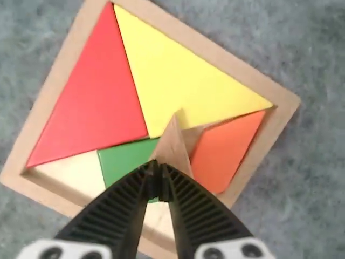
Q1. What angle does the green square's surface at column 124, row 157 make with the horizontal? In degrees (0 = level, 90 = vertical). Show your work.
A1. Normal (right, down, forward): x=0.01, y=0.19, z=-0.98
Up: x=0.01, y=0.17, z=-0.99
Result: 1°.

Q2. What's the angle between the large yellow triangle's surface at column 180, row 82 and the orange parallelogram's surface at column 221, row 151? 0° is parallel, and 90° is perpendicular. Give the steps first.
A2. Normal (right, down, forward): x=0.02, y=0.18, z=-0.98
Other normal: x=0.02, y=0.19, z=-0.98
Result: 1°.

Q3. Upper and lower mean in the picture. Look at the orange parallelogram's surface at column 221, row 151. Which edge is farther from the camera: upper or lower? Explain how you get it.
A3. Normal (right, down, forward): x=0.02, y=0.19, z=-0.98
Result: The lower edge.

